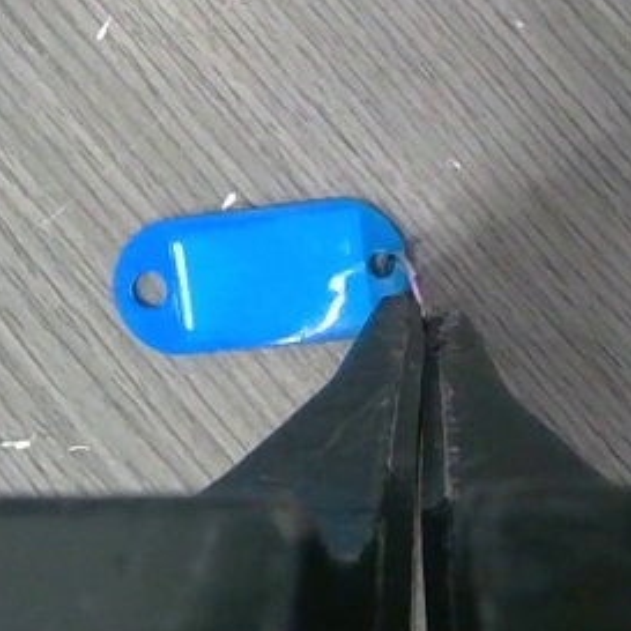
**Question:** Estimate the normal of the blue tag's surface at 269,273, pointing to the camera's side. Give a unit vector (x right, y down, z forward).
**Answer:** [-0.26, 0.16, -0.95]

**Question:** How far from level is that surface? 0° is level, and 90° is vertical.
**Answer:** 0 degrees

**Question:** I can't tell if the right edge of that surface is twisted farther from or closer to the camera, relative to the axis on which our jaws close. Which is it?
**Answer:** closer to the camera

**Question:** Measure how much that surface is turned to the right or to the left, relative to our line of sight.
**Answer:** to the left by 18 degrees

